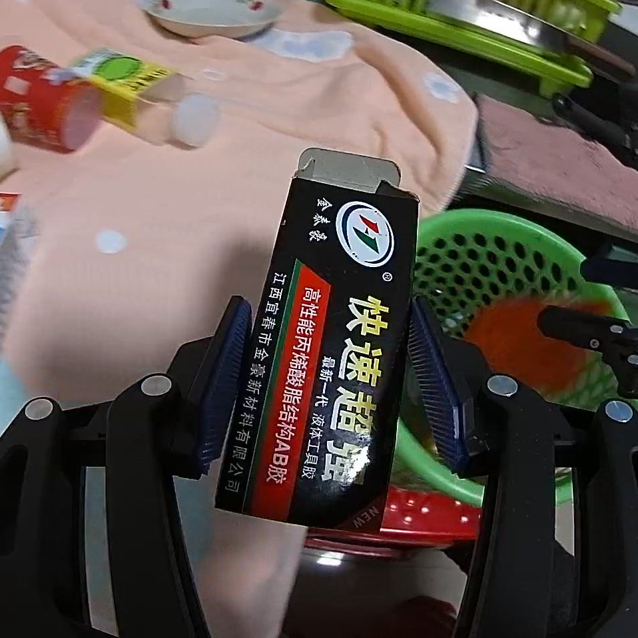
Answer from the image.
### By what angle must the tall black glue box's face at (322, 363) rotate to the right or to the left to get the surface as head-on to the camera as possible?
Turn it 8 degrees left

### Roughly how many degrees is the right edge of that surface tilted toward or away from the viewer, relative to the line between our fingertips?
8 degrees away

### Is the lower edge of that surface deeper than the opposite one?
No

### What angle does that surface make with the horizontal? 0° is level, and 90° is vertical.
9 degrees

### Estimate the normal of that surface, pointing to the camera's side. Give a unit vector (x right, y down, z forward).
(0.12, -0.32, -0.94)

